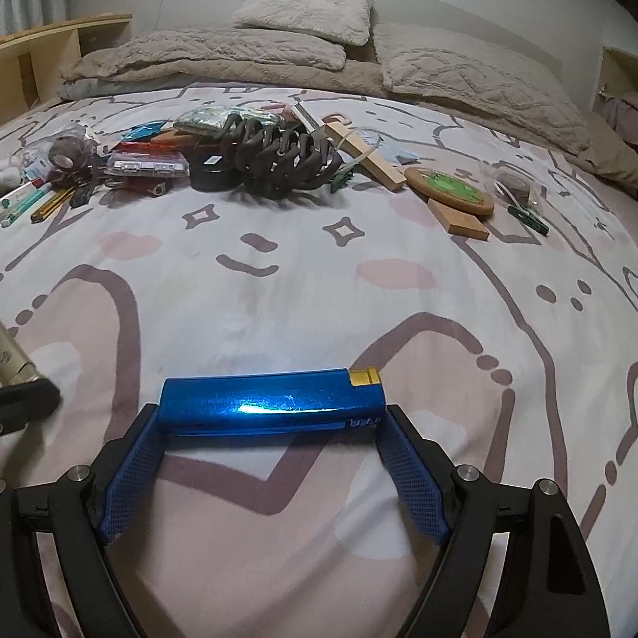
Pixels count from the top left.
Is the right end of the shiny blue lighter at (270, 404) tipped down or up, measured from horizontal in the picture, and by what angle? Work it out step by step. Ends: right (384, 392); left (156, 410)
Result: up by 5°
